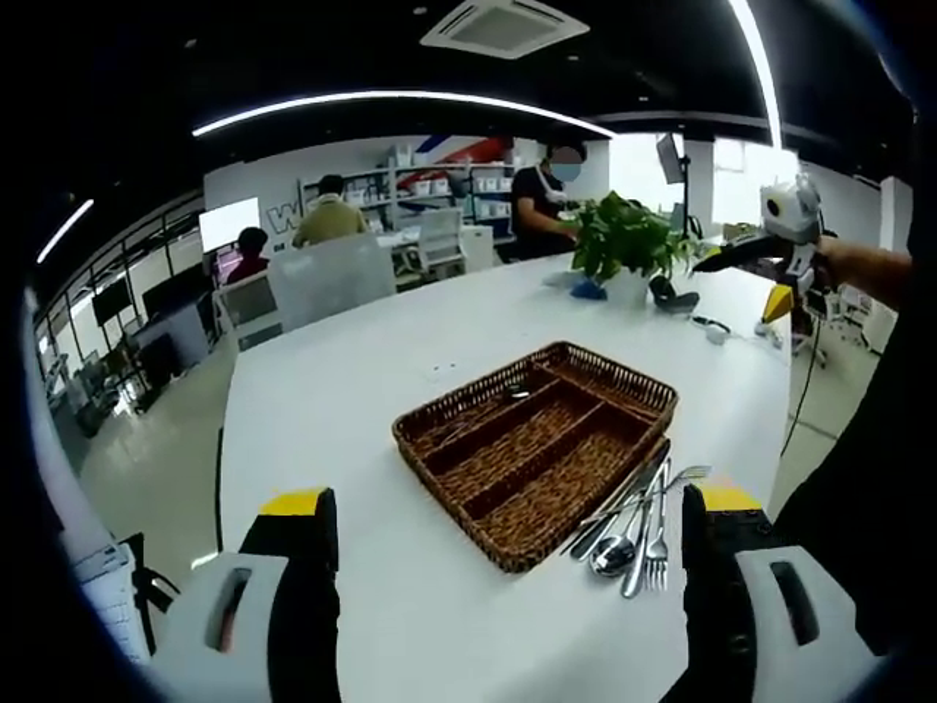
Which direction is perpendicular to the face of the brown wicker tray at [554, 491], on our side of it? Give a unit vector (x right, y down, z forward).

x=-0.09, y=-0.87, z=-0.48

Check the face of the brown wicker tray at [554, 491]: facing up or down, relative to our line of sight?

up

